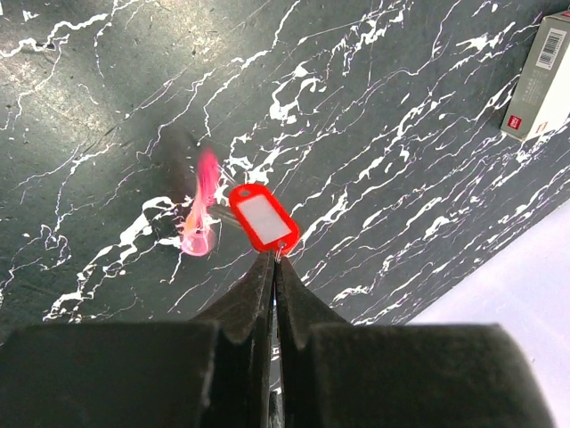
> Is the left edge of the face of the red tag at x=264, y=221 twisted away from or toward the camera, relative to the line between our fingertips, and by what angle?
Away from the camera by 5°
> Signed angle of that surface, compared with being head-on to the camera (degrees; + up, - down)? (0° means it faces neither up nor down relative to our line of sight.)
38
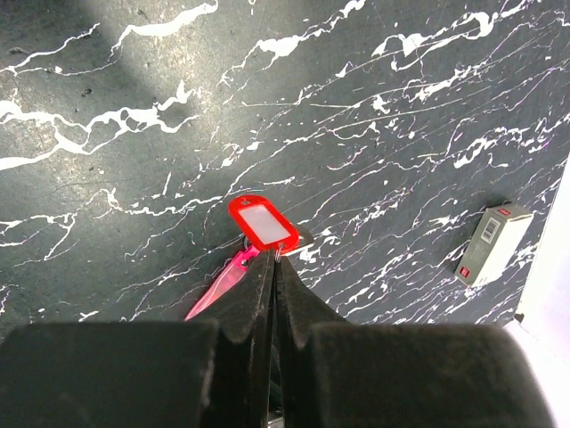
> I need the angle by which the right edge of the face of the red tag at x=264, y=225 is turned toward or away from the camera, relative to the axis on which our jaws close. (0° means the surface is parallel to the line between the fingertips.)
Toward the camera by 2°
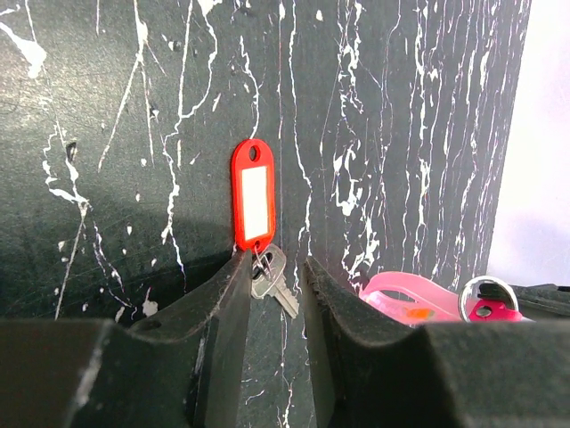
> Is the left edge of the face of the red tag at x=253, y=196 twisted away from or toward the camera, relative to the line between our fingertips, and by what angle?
Toward the camera by 49°
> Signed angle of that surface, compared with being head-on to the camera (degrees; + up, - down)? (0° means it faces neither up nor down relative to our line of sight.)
-10
